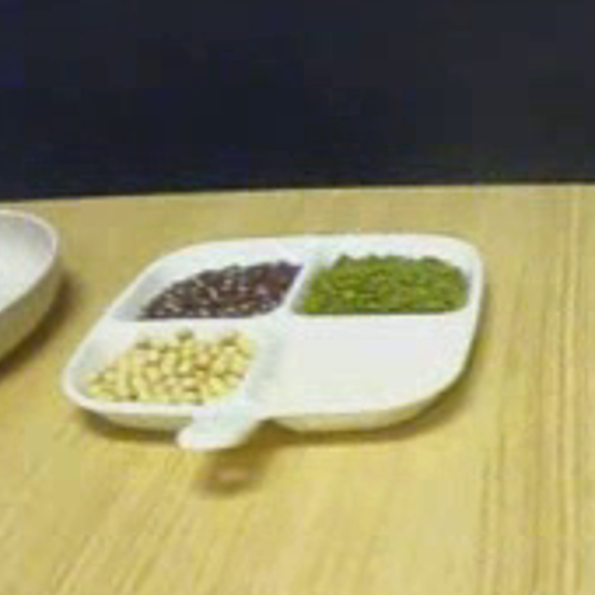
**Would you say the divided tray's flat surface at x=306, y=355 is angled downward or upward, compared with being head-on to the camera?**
up

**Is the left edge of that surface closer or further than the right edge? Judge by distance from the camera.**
further

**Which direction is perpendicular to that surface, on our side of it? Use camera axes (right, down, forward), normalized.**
x=-0.12, y=-0.89, z=-0.43

